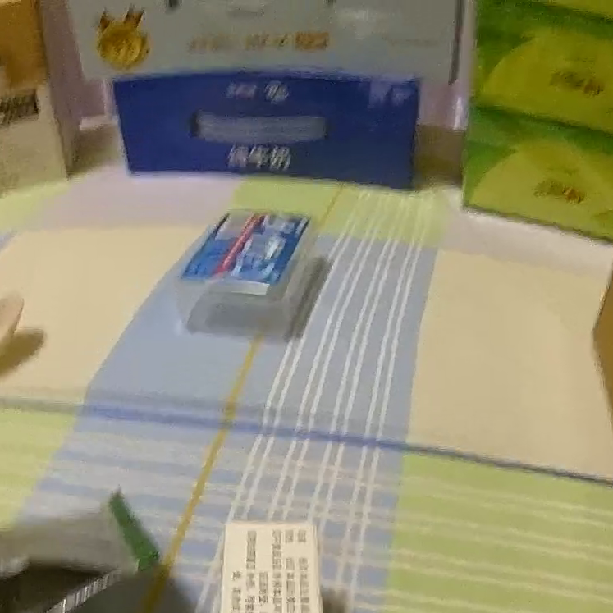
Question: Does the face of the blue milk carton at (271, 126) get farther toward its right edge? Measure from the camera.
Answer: no

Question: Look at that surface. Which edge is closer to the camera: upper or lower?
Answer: the upper edge

